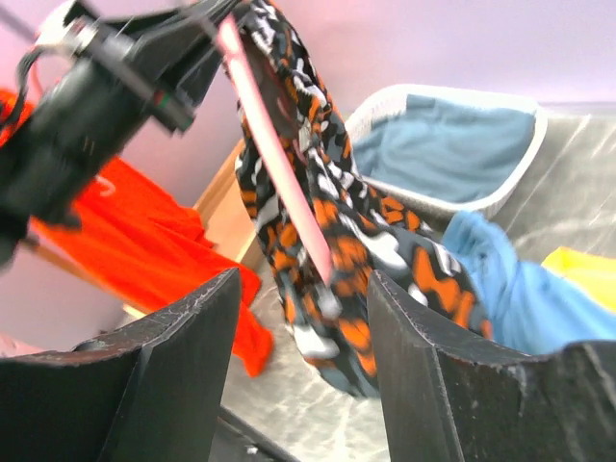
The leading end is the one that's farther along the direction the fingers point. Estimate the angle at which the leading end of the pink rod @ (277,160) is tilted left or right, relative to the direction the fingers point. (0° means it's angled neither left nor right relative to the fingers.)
left by 27 degrees
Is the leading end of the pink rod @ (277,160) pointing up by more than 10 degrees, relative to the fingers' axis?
yes
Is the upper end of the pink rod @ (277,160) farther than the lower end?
yes
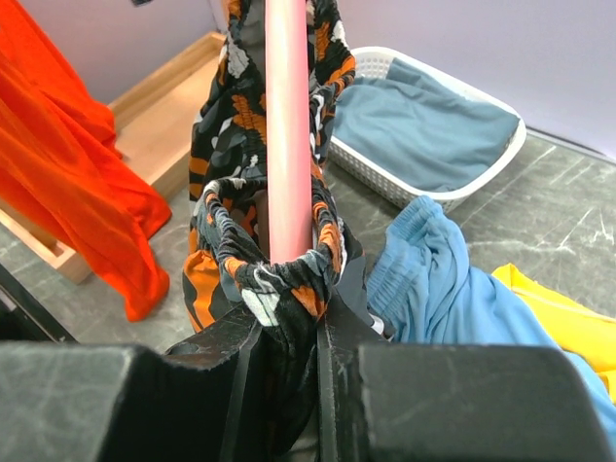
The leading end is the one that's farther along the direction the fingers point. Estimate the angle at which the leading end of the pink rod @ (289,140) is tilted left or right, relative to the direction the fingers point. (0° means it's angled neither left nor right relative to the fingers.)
left by 2 degrees
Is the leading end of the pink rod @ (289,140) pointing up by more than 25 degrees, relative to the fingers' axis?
yes
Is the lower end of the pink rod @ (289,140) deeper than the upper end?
no
